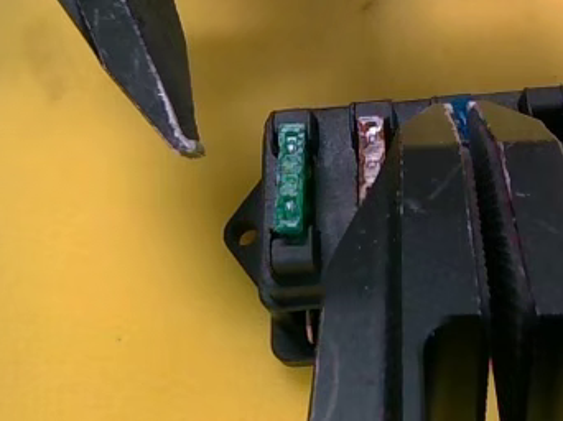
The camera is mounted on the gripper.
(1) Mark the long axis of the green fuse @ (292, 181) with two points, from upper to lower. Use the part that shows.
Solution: (292, 124) and (292, 239)
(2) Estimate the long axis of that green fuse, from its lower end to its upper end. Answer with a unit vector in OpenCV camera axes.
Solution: [-0.01, -0.92, 0.38]
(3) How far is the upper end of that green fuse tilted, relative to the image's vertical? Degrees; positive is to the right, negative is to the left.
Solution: 0
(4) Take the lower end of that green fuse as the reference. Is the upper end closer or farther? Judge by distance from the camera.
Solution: farther
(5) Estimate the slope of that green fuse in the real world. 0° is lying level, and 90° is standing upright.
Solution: 2 degrees
